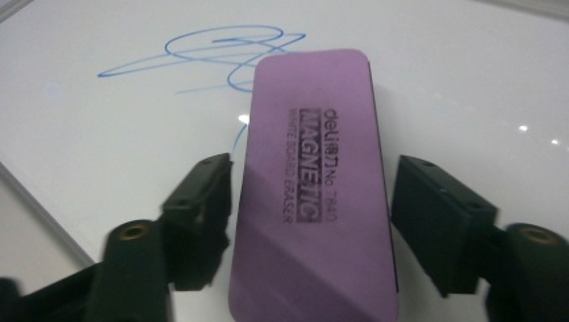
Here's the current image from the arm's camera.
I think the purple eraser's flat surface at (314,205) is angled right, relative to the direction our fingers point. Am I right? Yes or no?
no
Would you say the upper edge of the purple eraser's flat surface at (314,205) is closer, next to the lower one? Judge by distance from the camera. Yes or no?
no
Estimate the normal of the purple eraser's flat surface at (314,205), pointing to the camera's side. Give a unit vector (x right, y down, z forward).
(-0.13, -0.31, -0.94)
